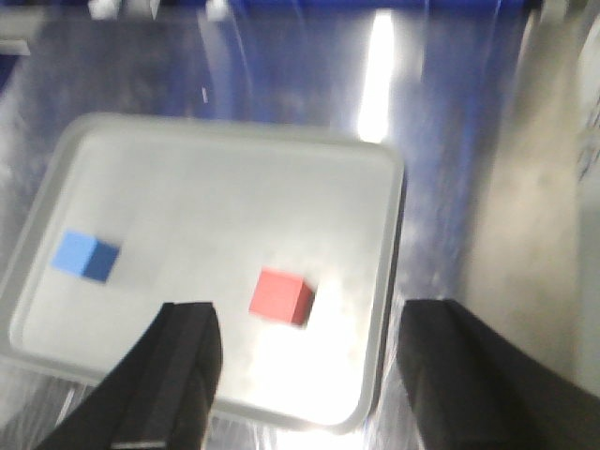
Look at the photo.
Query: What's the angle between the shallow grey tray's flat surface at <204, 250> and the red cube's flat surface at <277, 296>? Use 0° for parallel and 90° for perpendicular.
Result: 3°.
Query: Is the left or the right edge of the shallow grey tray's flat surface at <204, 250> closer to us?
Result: The right edge.
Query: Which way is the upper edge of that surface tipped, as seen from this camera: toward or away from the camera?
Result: Away from the camera.
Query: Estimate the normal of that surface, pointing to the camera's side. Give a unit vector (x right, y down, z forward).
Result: x=-0.23, y=-0.30, z=-0.93
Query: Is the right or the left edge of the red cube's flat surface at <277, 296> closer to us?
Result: The right edge.
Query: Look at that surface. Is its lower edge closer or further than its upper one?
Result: Closer.
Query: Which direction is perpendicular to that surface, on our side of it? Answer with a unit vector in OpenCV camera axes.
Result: x=-0.20, y=-0.34, z=-0.92
